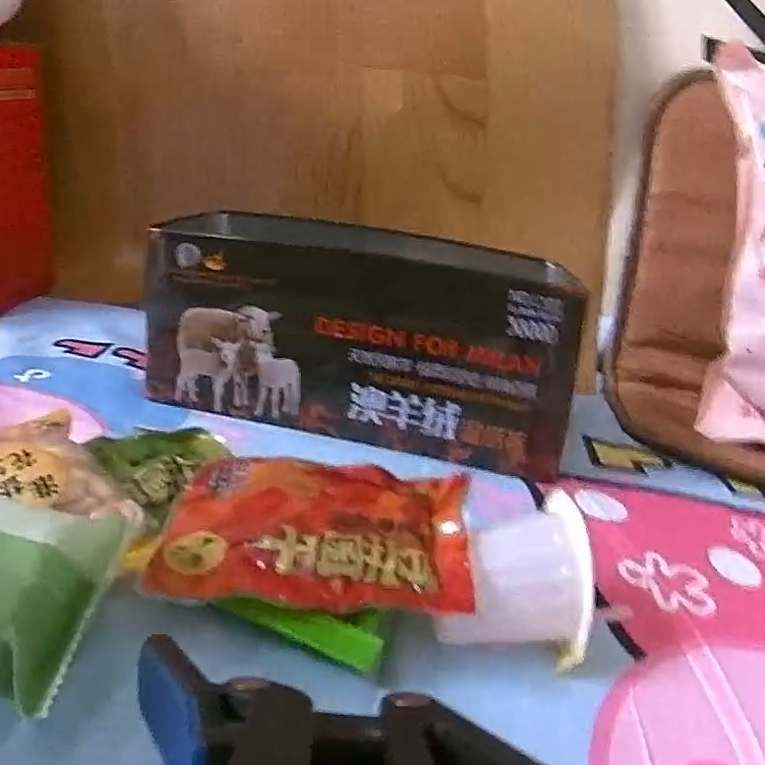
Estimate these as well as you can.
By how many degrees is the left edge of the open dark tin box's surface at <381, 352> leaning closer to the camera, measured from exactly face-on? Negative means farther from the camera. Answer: -7
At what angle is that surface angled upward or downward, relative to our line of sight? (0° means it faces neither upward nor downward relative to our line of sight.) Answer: down by 13 deg
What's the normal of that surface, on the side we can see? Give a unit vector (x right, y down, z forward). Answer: [-0.11, 0.27, -0.96]
